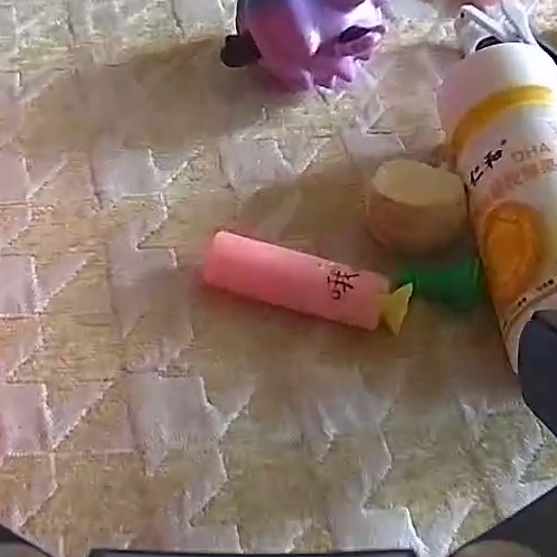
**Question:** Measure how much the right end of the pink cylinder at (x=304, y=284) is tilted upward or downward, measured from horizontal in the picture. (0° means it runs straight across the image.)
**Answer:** 16 deg down

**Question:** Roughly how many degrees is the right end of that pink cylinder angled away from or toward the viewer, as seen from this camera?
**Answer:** 7 deg toward

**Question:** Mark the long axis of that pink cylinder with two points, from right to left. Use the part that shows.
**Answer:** (x=403, y=312) and (x=206, y=254)

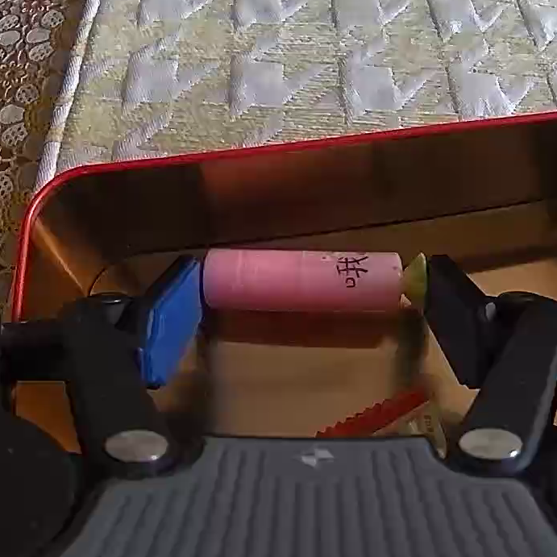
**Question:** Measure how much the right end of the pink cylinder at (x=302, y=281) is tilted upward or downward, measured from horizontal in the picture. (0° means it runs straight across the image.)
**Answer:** 0 deg

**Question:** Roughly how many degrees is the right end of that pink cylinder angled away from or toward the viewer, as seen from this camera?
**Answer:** 3 deg toward

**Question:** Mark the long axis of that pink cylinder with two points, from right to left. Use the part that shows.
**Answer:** (x=401, y=280) and (x=202, y=279)

